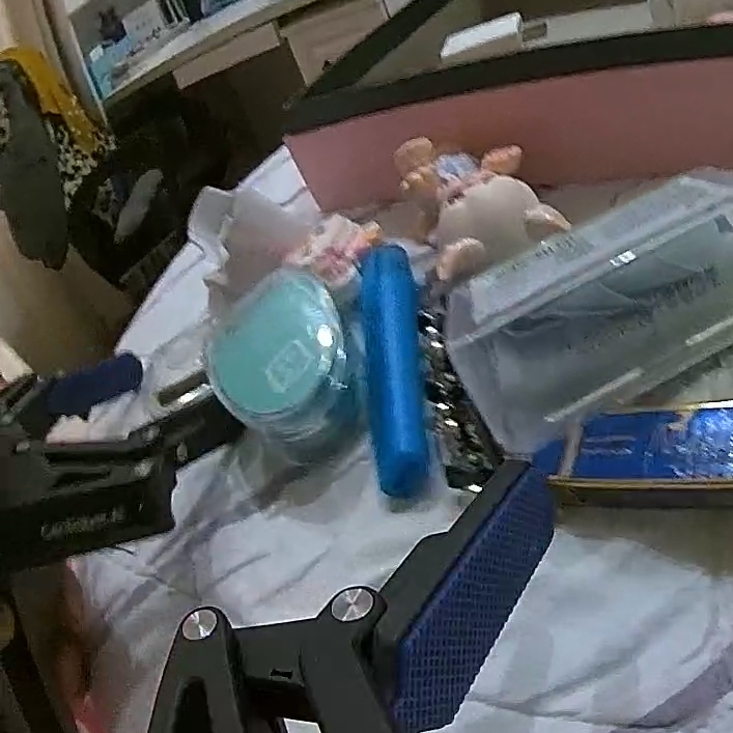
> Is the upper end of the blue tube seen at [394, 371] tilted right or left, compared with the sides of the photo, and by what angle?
5° left
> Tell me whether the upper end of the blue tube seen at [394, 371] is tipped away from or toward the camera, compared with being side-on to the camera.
away from the camera
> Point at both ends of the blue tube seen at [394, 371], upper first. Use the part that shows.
[388, 245] and [410, 496]
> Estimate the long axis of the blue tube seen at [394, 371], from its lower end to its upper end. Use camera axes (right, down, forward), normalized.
(-0.02, -0.71, 0.70)
